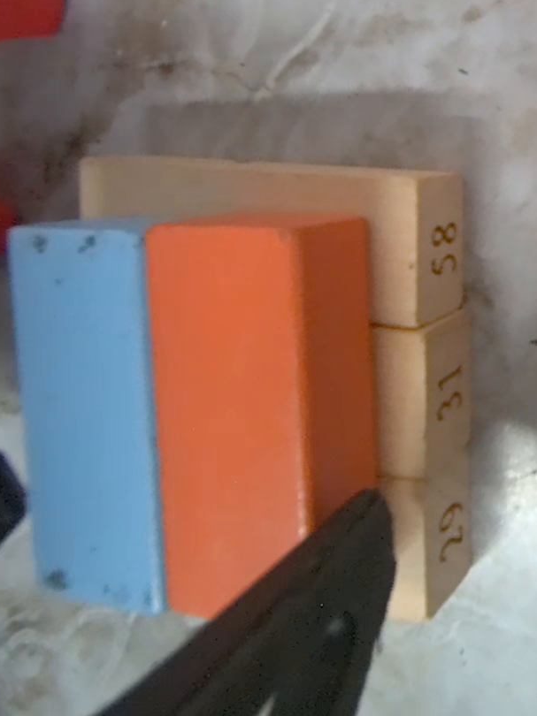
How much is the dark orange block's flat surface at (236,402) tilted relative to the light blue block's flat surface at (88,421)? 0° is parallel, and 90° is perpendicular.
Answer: 1°
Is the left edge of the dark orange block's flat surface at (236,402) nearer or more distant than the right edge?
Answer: more distant
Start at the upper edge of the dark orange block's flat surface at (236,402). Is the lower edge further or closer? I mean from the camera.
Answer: further
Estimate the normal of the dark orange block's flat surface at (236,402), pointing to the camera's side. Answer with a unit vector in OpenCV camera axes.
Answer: [-0.71, 0.25, -0.65]
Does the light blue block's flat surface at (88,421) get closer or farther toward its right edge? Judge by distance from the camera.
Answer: closer
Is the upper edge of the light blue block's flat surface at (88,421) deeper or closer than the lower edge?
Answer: closer
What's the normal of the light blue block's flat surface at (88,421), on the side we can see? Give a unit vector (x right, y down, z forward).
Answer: [-0.72, 0.26, -0.64]
